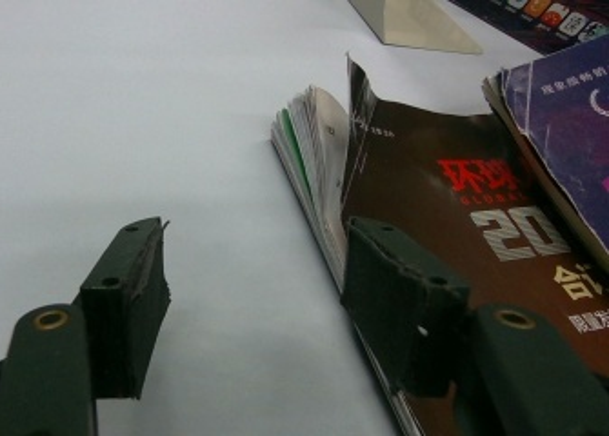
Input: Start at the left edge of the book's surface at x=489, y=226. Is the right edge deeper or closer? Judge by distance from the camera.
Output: deeper
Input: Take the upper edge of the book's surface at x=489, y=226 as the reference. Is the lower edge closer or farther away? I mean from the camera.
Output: closer
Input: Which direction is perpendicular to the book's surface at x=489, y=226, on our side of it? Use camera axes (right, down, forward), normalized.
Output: (0.34, -0.55, -0.76)
